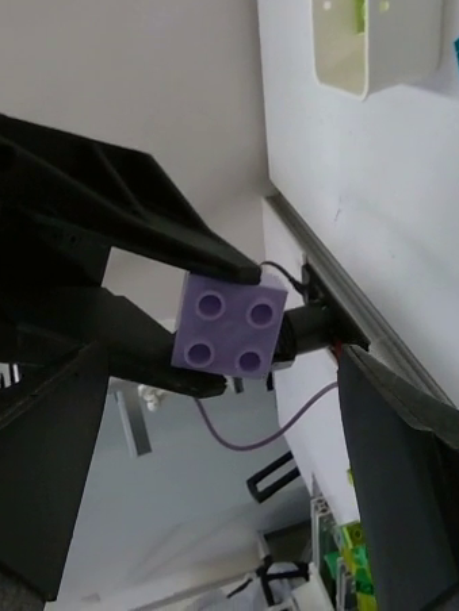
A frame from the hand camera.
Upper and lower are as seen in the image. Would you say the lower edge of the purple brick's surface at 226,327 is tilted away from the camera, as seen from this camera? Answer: Yes.
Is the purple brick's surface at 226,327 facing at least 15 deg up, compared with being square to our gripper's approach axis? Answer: Yes.
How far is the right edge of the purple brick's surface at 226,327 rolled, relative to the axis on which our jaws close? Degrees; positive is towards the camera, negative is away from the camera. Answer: -3
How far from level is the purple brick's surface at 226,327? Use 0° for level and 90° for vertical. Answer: 80 deg.
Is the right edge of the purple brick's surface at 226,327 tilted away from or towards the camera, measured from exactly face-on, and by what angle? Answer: 1 deg away from the camera.
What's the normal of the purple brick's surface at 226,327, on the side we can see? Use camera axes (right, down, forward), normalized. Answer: [0.03, 0.27, -0.96]
